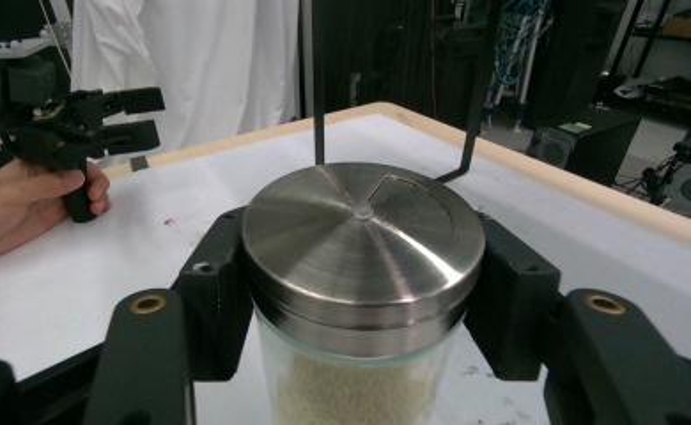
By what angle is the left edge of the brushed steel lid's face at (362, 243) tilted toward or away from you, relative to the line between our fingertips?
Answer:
0°
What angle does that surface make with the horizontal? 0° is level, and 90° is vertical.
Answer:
3°
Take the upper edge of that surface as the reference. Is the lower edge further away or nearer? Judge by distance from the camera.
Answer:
nearer
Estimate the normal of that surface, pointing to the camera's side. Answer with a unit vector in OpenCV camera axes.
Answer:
(0.05, -0.80, -0.60)
